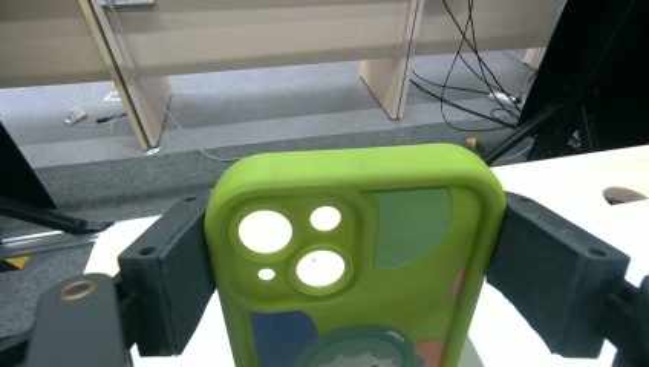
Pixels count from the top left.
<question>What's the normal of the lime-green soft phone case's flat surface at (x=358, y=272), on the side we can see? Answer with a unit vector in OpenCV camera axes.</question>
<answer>x=0.08, y=0.40, z=-0.91</answer>
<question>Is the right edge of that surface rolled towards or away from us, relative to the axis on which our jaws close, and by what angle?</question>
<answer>4° away from us</answer>
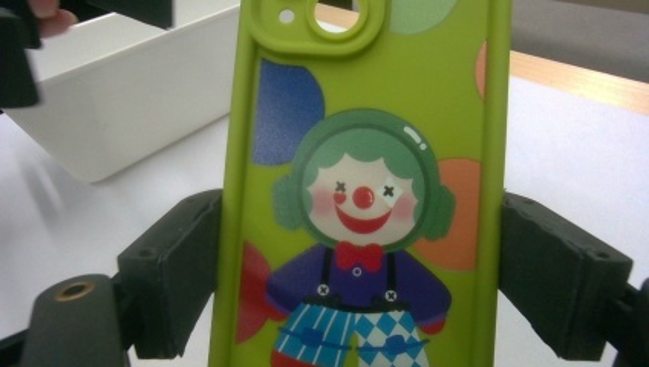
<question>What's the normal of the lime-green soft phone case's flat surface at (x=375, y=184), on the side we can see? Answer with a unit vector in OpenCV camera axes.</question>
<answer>x=-0.06, y=-0.04, z=-1.00</answer>
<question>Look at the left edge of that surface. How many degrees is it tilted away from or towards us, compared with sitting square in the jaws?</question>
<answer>4° away from us</answer>
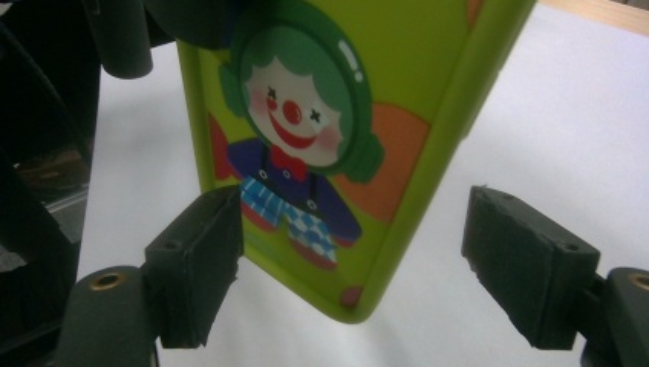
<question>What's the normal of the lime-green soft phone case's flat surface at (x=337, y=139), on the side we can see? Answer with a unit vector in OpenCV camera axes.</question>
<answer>x=-0.59, y=0.48, z=-0.66</answer>
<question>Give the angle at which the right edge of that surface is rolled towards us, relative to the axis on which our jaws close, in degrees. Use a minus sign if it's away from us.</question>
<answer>36</answer>
